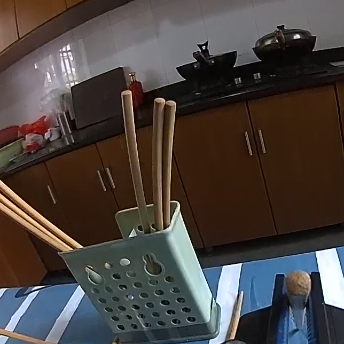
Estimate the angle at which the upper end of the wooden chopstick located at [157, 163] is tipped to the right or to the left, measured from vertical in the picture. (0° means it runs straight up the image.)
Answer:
0 deg
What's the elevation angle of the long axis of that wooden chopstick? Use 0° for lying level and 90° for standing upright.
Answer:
65 deg
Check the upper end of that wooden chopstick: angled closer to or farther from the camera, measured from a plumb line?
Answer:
closer
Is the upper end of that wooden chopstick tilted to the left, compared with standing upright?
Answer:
no
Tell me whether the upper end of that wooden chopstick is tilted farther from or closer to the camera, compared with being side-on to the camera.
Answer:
closer
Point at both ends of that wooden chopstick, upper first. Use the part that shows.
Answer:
[159, 97] and [159, 230]
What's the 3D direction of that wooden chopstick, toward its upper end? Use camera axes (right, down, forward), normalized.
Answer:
[0.02, -0.84, -0.54]
